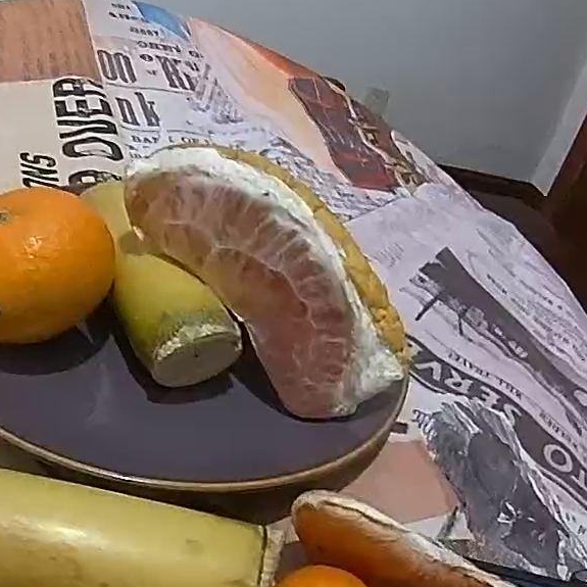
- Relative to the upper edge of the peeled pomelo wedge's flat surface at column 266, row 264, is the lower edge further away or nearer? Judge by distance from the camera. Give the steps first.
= Normal (right, down, forward): (-0.39, 0.26, -0.88)
Result: Further away.
